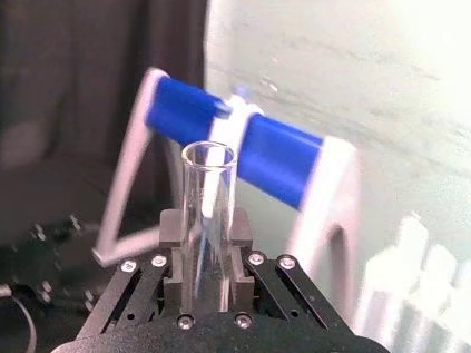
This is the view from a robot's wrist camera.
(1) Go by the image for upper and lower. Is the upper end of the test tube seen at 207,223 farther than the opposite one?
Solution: No.
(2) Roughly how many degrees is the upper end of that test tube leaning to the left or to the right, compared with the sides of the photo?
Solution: 2 deg to the right.
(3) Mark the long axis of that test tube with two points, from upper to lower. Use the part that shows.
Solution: 210,141 and 204,314
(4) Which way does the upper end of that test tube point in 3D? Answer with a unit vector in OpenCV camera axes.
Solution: [0.05, -0.95, -0.31]
